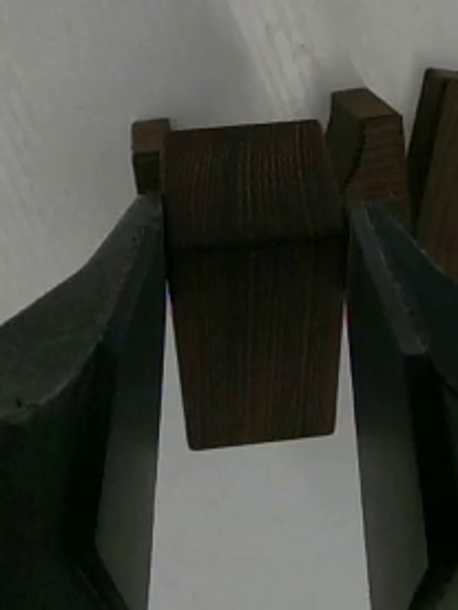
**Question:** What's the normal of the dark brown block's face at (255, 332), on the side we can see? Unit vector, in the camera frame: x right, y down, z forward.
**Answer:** x=0.14, y=0.64, z=-0.76

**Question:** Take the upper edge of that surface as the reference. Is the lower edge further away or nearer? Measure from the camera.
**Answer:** further away

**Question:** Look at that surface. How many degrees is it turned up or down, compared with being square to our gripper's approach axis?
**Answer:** up by 23°

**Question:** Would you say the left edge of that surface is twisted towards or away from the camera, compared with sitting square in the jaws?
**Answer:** towards

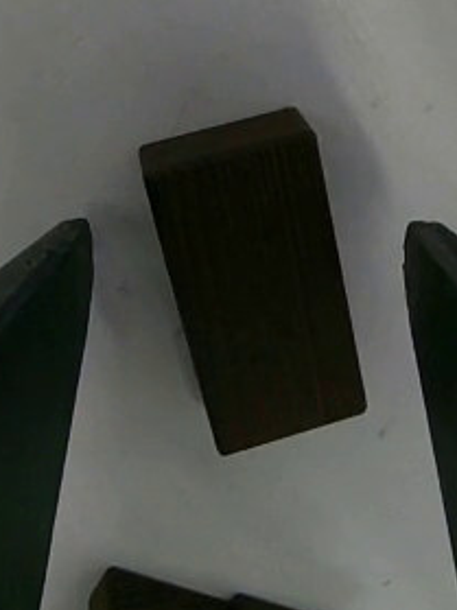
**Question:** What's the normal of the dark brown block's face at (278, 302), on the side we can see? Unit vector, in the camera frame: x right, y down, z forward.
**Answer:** x=0.20, y=0.49, z=-0.85

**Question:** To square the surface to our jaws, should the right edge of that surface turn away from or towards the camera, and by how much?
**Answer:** turn it towards the camera by 14°

